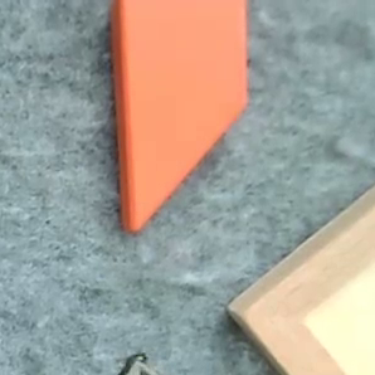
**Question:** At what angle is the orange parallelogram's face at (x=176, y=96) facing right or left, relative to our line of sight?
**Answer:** Right by 18 degrees

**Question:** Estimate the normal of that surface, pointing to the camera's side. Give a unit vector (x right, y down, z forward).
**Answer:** x=0.33, y=0.02, z=-0.94

